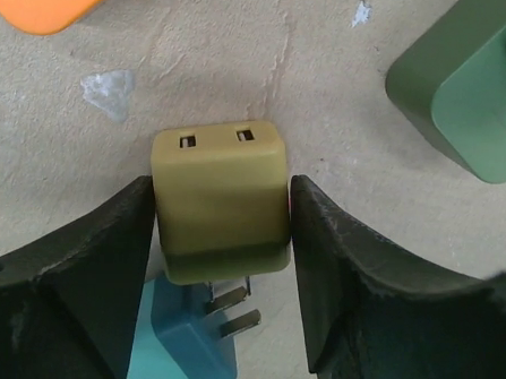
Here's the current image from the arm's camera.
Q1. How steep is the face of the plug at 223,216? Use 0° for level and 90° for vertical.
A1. 7°

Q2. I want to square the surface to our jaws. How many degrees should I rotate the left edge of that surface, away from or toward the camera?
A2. turn it 4° away from the camera

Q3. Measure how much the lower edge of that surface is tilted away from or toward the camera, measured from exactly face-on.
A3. 27° away

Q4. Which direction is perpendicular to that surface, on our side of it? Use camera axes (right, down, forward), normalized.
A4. (0.10, 0.40, -0.91)

